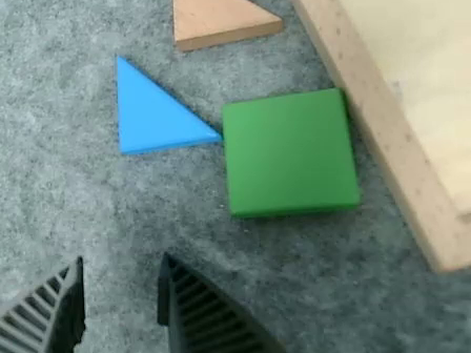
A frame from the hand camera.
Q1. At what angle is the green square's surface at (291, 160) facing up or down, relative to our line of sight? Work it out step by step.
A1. Normal (right, down, forward): x=-0.07, y=-0.25, z=-0.97
Result: Up by 16 deg

